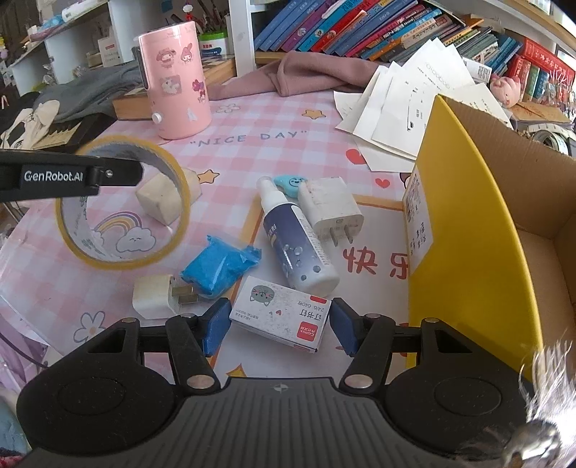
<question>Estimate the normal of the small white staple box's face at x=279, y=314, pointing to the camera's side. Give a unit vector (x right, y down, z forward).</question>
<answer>x=0.03, y=-0.58, z=-0.81</answer>
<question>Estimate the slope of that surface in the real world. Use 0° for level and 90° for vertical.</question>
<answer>4°</answer>
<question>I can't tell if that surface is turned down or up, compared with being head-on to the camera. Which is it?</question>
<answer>up</answer>
